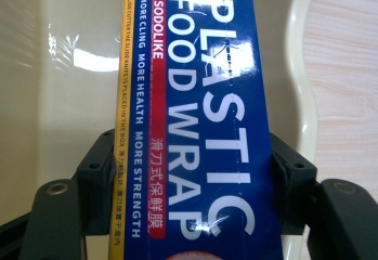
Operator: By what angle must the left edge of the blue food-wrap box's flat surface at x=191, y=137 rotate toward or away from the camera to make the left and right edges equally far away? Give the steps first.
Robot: Normal (right, down, forward): [0.14, -0.25, -0.96]
Result: Turn it 9 degrees away from the camera.
